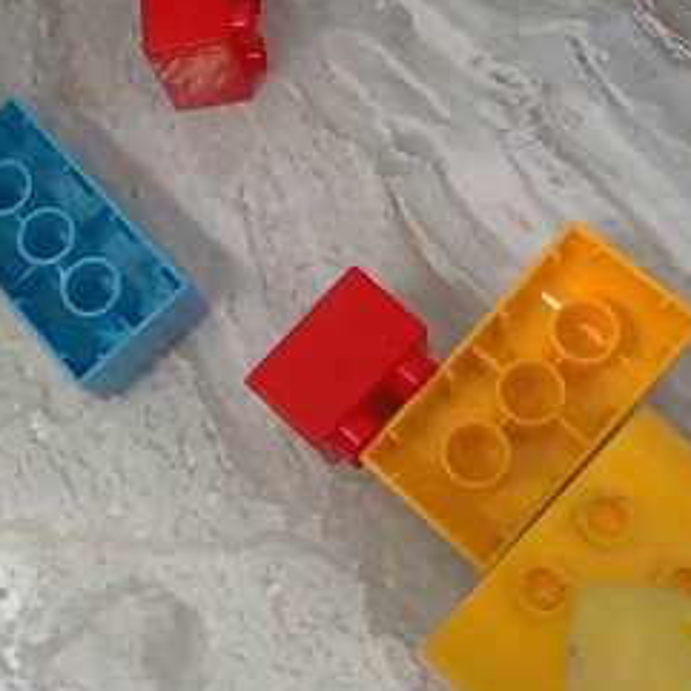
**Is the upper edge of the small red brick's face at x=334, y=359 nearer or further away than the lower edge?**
Further away

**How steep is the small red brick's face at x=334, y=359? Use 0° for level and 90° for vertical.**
2 degrees

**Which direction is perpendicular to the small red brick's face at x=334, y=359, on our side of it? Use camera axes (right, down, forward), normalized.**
x=-0.06, y=-0.20, z=-0.98

